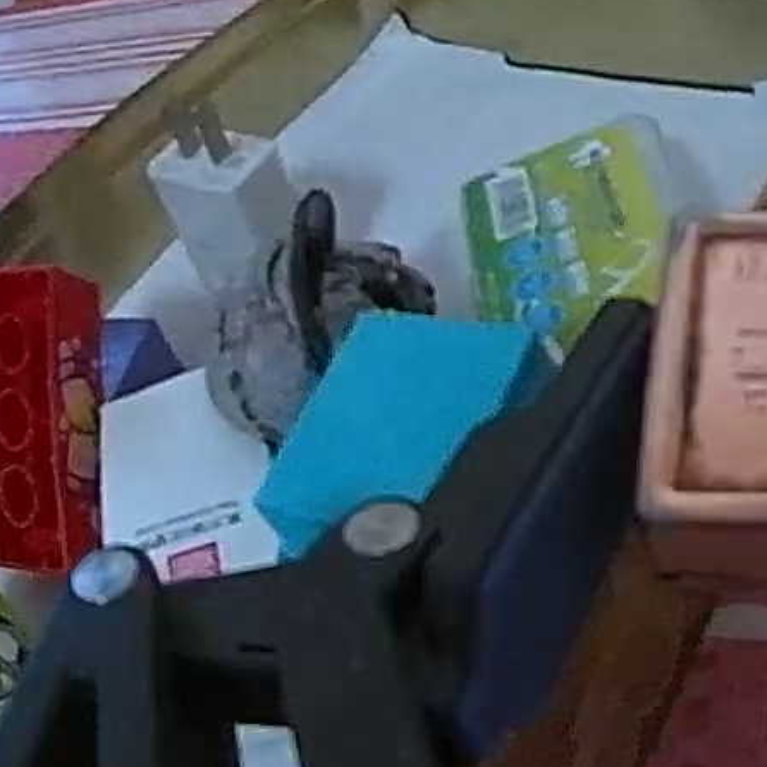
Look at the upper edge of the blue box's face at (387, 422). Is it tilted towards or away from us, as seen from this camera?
away
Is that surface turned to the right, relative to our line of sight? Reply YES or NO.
NO
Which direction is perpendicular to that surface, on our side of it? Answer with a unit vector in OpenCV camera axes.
x=-0.40, y=-0.65, z=-0.64
